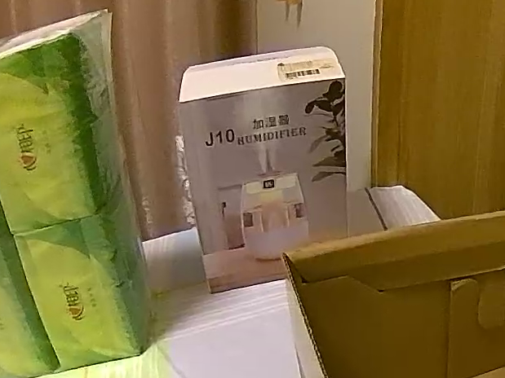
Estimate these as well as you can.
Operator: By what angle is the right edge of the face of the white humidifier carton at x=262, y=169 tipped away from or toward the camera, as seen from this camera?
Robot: 3° away from the camera
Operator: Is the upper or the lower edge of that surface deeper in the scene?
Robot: The lower edge
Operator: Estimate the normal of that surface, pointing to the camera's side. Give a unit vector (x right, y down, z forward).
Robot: x=0.04, y=0.38, z=-0.92
